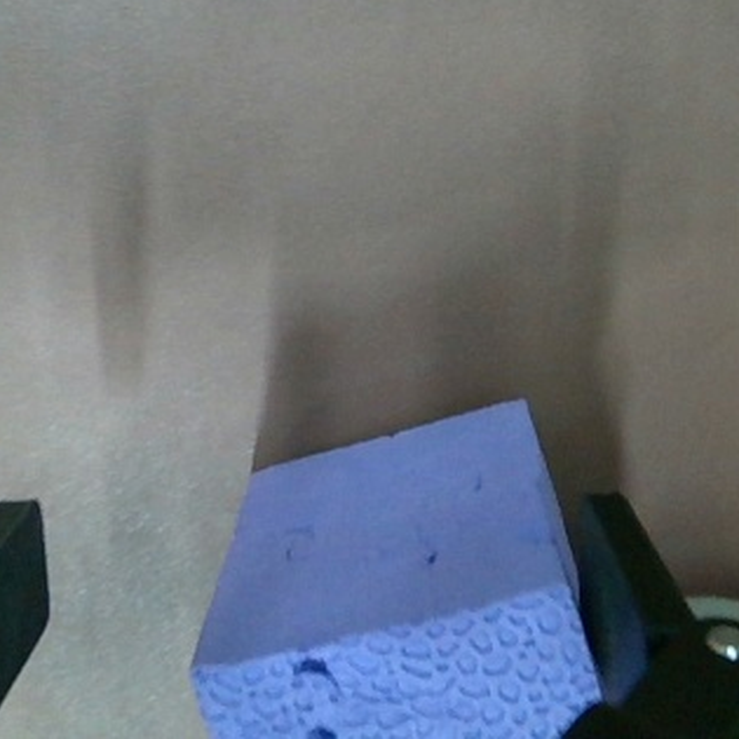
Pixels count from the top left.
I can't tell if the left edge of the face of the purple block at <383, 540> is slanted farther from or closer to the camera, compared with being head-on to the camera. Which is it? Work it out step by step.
Normal (right, down, forward): (-0.25, -0.90, -0.37)
Result: Farther from the camera.
